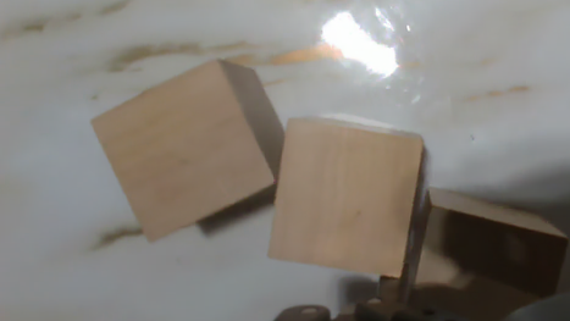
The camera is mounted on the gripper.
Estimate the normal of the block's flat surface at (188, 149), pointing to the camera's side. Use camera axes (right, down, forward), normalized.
x=-0.22, y=0.08, z=-0.97
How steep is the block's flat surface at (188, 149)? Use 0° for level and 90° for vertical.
1°
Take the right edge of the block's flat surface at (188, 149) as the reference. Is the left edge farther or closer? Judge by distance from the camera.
Farther
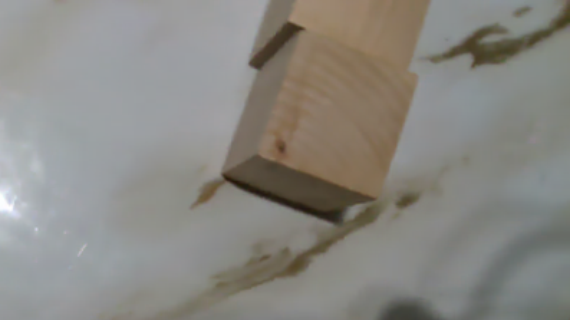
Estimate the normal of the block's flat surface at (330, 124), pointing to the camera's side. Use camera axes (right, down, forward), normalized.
x=0.38, y=-0.18, z=-0.91
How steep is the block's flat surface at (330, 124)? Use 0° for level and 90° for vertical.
2°
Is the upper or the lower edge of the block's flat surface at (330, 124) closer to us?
The lower edge
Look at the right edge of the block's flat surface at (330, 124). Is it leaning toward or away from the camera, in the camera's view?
Away
